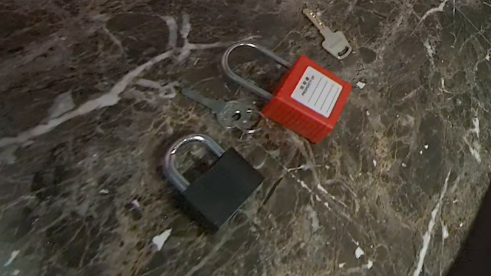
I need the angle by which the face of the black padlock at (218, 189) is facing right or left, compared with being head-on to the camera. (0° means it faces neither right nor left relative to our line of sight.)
Right by 24°.
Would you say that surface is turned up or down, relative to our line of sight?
Up.
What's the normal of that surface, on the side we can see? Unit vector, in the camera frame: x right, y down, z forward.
[0.41, -0.38, -0.83]
